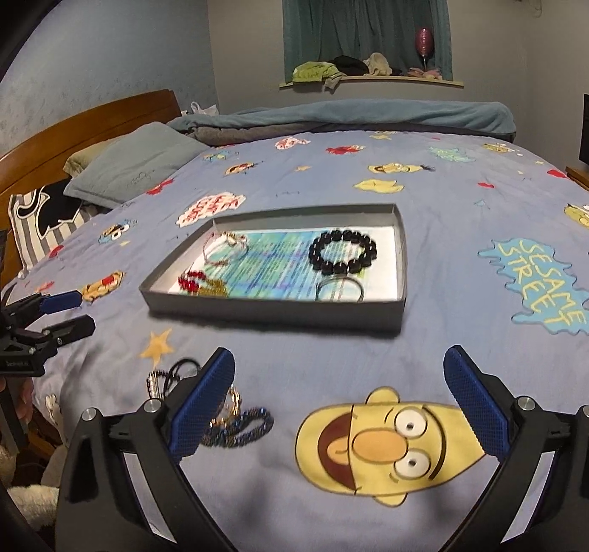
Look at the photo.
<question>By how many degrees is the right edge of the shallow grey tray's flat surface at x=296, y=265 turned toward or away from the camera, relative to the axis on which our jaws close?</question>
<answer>7° toward.</answer>
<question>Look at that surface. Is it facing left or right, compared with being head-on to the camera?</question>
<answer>Left.</answer>
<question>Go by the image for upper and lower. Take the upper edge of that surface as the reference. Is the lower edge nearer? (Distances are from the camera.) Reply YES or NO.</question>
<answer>YES</answer>
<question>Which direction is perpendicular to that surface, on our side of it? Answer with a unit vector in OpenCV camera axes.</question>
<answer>x=-0.22, y=-0.78, z=-0.59</answer>
